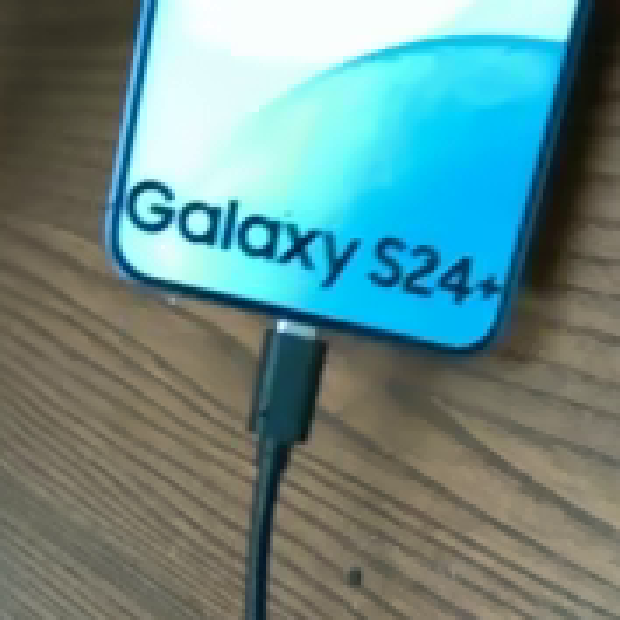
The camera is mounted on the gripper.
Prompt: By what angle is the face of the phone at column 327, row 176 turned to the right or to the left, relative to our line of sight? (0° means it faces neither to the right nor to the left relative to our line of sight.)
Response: 10 degrees to the left.

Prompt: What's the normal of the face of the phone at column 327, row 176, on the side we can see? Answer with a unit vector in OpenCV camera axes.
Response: [-0.19, -0.01, -0.98]

